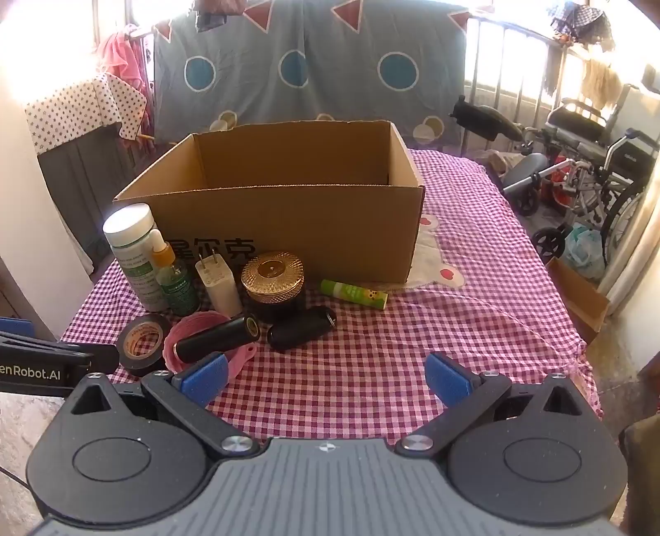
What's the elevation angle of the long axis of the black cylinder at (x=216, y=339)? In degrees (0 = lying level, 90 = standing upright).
22°
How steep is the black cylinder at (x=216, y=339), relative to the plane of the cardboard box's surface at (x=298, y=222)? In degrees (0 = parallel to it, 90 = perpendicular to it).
10°
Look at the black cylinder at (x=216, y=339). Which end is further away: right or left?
Left
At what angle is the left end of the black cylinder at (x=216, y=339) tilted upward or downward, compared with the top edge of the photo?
Down by 21°
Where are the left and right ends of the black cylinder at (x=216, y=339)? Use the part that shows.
(x=175, y=355) and (x=258, y=323)
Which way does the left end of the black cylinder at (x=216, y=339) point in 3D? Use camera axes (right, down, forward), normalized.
[-0.91, 0.38, 0.17]
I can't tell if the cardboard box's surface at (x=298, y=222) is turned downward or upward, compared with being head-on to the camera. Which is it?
Down
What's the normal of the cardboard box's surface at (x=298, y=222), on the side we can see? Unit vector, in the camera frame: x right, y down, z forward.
[-0.05, 0.67, -0.74]
